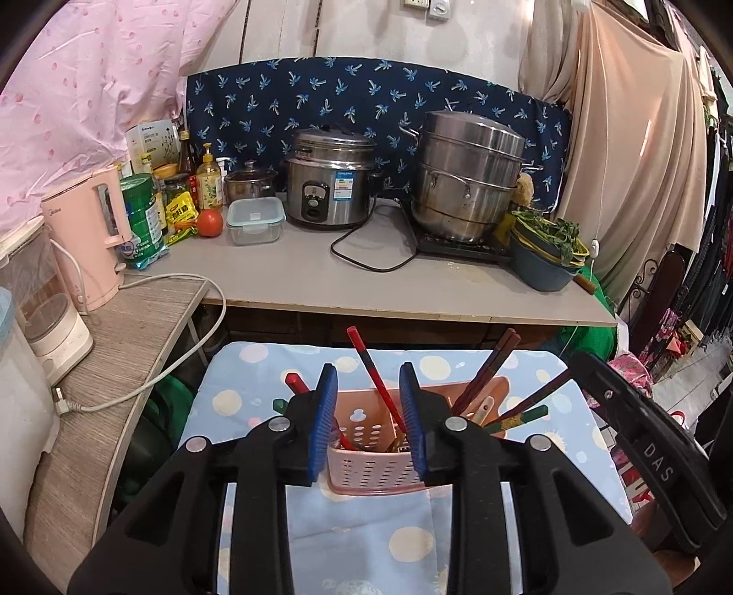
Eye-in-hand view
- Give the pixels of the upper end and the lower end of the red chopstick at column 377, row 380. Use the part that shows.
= column 350, row 327 and column 405, row 433
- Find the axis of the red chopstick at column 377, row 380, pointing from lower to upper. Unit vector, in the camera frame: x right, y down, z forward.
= (-0.38, -0.85, -0.35)
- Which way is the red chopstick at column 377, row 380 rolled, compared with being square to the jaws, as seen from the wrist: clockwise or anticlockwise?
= anticlockwise
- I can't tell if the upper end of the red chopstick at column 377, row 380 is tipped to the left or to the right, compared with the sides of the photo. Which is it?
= left
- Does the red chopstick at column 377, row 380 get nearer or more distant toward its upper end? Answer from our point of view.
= nearer
